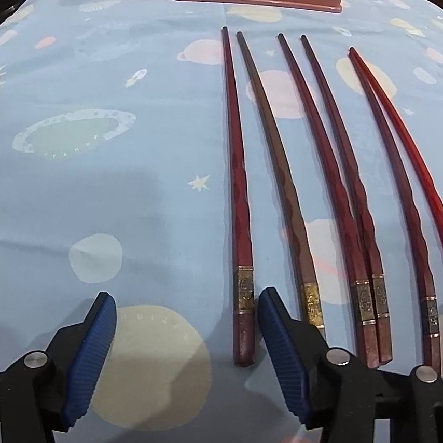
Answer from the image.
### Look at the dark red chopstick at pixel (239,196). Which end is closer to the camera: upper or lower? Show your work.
Ends: lower (243,366); upper (224,27)
Axis, upper to lower (right, down, forward): (0.01, 0.88, -0.47)
Result: Lower.

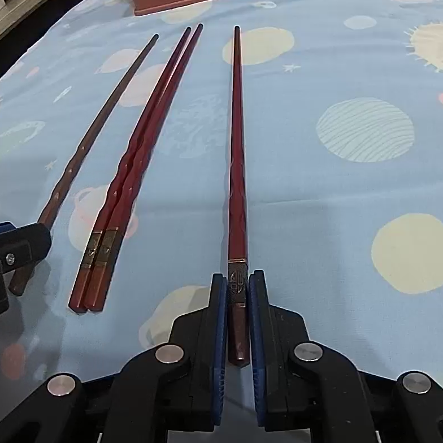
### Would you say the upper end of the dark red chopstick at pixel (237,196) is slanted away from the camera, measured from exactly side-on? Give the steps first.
Ends: upper (236,26); lower (239,366)
Axis, lower to upper (right, down, forward): (0.02, -0.81, 0.58)
Result: Yes.

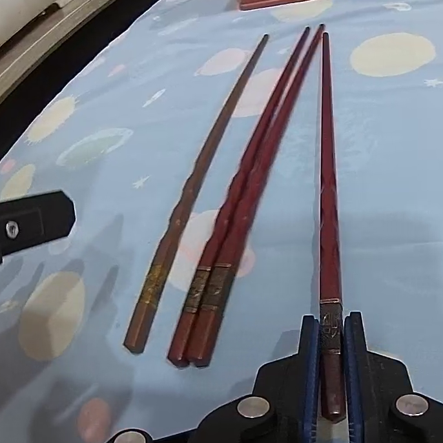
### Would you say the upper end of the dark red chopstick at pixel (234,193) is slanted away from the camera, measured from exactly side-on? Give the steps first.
Ends: upper (309,27); lower (172,364)
Axis, lower to upper (right, down, forward): (0.32, -0.79, 0.52)
Result: Yes.

